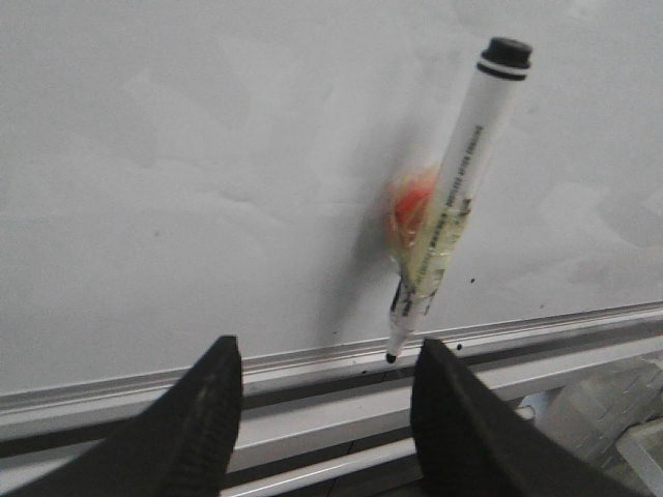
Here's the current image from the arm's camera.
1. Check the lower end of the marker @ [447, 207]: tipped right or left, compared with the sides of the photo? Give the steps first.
Ends: lower [390, 363]; upper [509, 39]
Result: Left
